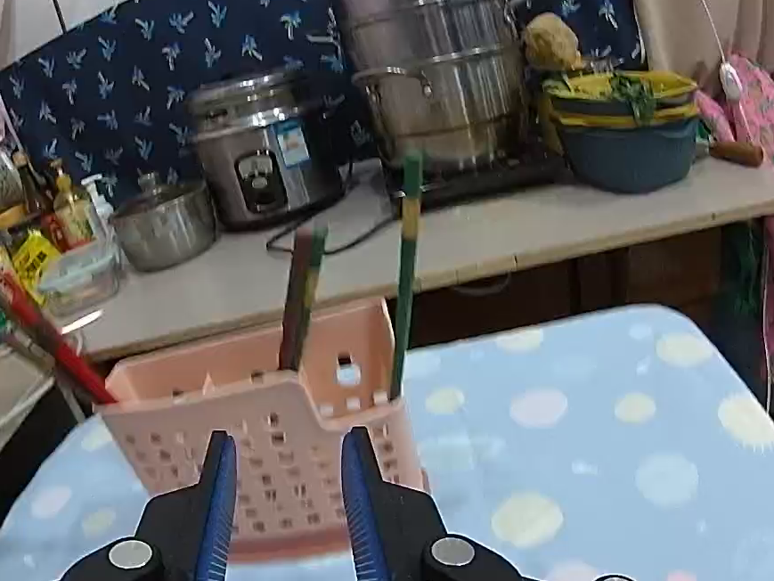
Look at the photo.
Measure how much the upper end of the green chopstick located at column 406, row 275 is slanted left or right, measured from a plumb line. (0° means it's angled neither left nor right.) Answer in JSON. {"direction": "right", "degrees": 16}
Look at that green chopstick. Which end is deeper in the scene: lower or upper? The lower end
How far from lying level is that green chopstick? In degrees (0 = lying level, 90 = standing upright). 72°
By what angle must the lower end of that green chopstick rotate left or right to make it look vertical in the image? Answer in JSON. {"turn": "right", "degrees": 4}
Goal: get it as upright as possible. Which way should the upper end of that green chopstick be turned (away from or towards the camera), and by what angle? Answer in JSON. {"turn": "away", "degrees": 8}
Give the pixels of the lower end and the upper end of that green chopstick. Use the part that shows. column 395, row 400 and column 414, row 150
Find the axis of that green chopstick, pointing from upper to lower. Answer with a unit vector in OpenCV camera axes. [-0.05, 0.85, 0.53]
